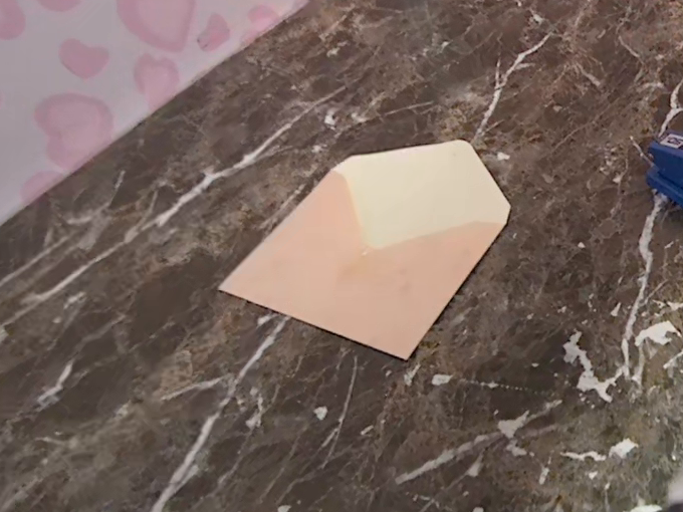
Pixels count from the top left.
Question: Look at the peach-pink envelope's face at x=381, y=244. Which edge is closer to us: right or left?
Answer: the right edge

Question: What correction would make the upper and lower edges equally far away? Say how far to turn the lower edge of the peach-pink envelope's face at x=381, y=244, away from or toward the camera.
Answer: turn it 45 degrees away from the camera

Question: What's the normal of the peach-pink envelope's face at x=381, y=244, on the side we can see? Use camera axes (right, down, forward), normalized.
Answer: x=-0.37, y=-0.66, z=-0.66

